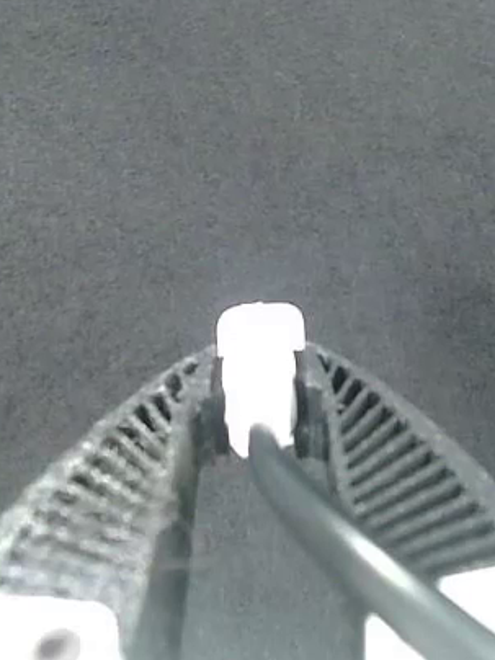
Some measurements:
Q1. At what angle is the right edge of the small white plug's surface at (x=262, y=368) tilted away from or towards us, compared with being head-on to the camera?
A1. Away by 1 deg.

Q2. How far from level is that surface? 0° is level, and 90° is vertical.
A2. 20 deg.

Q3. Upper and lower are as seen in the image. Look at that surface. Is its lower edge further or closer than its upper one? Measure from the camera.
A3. Closer.

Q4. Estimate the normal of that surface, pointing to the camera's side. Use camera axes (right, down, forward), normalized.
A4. x=-0.01, y=-0.57, z=-0.82

